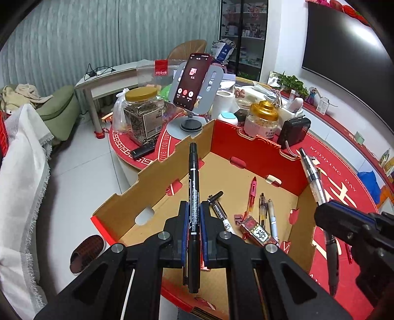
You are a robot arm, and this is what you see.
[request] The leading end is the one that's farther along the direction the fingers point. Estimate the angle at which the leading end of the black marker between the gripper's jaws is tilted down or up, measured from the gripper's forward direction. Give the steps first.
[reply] Ends: upper [193, 142]; lower [194, 293]
Axis, lower to upper (right, down, forward): x=-0.02, y=-0.81, z=0.59
Fingers: x=-0.03, y=-0.21, z=0.98
Result: up by 42 degrees
